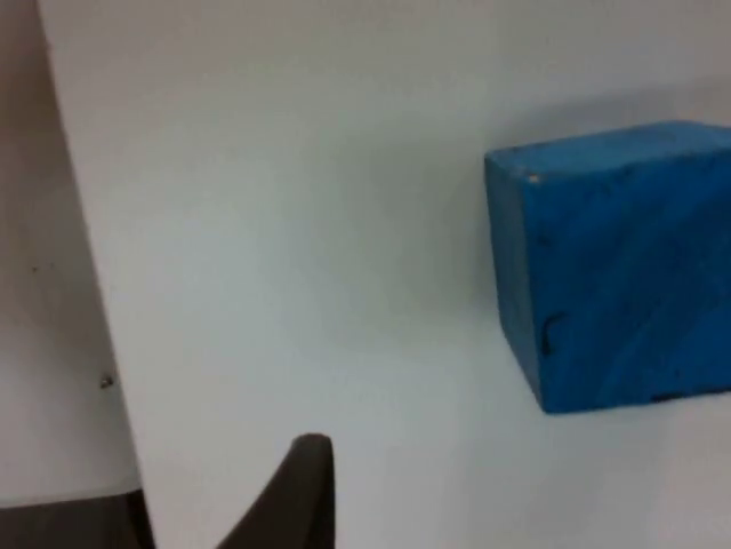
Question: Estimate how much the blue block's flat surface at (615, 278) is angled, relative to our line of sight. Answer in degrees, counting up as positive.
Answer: -18

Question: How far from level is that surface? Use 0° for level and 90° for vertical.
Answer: 3 deg.

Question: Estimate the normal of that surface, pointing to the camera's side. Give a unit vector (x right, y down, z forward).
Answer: [-0.05, 0.30, -0.95]

